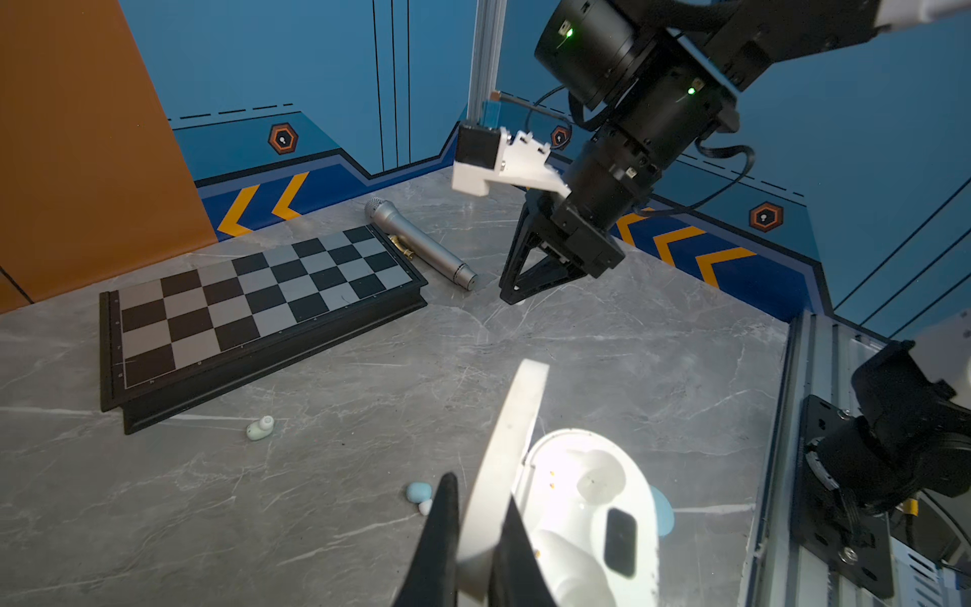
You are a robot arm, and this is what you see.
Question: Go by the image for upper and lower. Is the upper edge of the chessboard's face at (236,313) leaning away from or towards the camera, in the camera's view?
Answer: Away

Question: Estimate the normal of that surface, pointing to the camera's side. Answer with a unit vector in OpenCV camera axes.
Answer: [0.14, -0.73, -0.67]

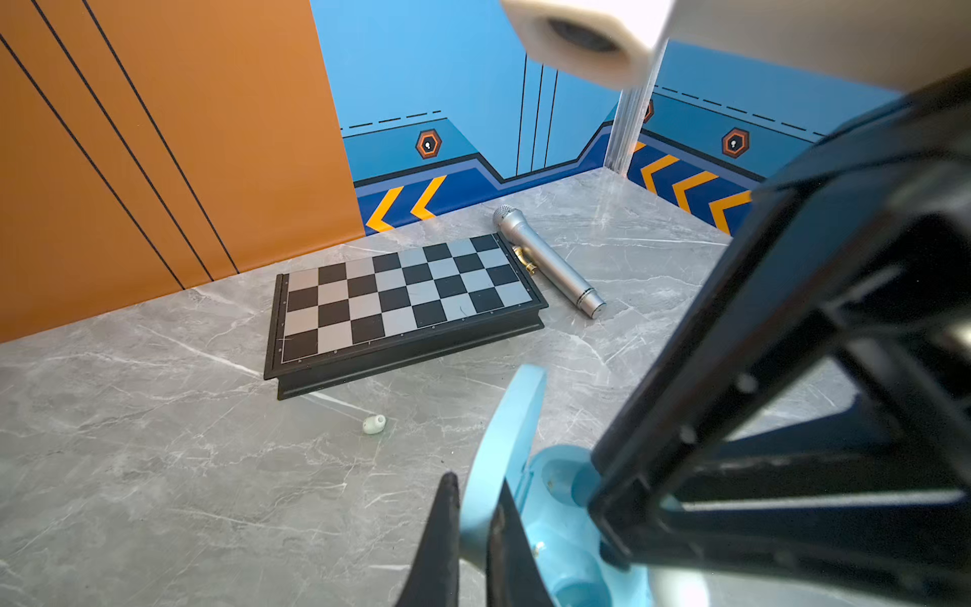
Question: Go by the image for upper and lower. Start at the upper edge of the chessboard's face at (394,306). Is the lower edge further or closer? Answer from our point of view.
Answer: Closer

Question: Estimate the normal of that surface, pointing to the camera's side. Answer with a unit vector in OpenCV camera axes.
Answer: [0.03, -0.71, -0.70]

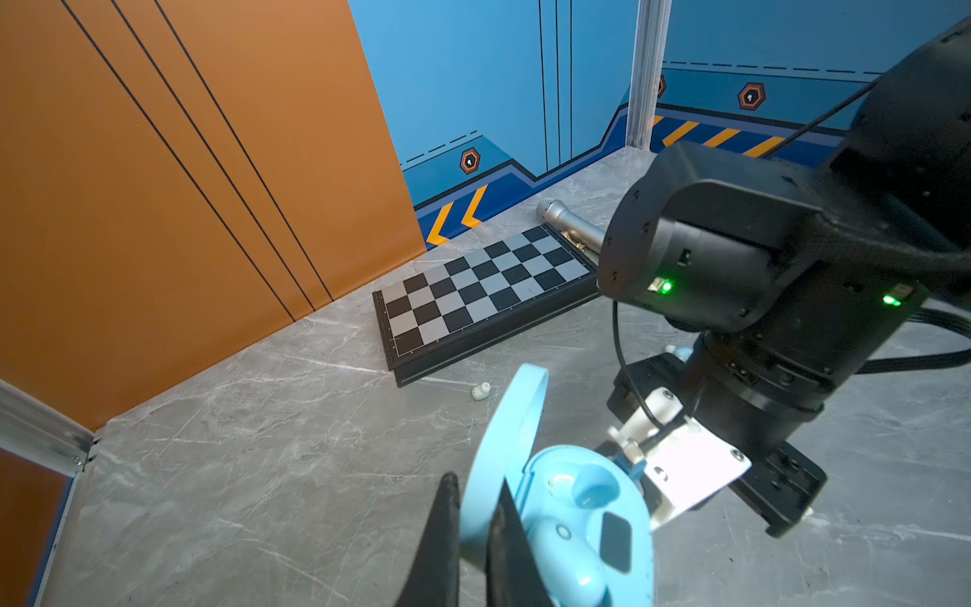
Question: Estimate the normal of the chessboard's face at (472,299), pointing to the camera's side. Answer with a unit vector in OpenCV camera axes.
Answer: [-0.16, -0.71, -0.69]

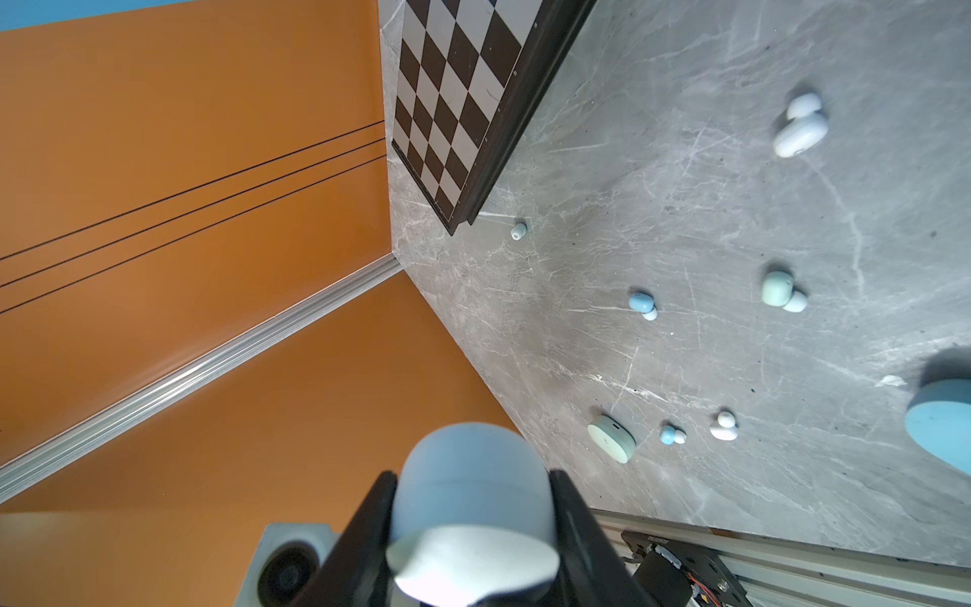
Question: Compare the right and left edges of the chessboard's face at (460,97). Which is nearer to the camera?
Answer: Right

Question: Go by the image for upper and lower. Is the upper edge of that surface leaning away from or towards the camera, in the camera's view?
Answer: Towards

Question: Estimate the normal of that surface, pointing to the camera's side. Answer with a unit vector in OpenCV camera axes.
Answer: [-0.76, 0.50, -0.42]

